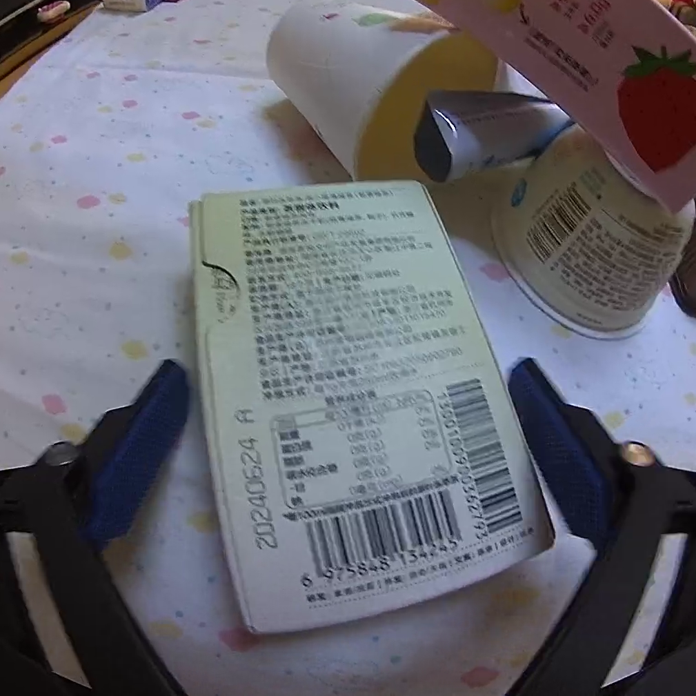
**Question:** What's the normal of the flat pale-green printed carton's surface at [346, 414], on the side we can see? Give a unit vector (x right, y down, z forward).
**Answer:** x=0.13, y=-0.34, z=-0.93

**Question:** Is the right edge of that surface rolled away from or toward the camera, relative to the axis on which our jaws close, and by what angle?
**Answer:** 6 degrees away

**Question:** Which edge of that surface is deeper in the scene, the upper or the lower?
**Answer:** Upper

